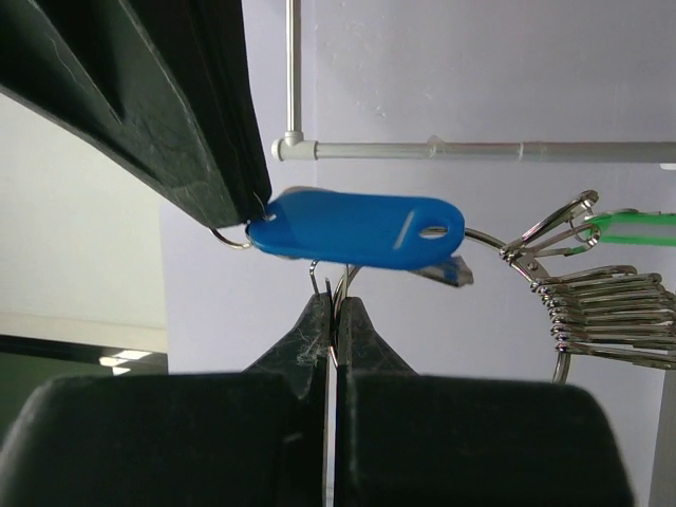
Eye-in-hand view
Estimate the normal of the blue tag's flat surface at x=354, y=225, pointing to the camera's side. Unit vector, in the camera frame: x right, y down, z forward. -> (-0.17, -0.61, -0.77)
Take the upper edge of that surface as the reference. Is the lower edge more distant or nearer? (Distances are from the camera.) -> nearer
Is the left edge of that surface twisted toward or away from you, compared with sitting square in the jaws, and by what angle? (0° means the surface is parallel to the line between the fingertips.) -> away from me by 10°
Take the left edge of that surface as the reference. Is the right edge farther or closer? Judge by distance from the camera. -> closer
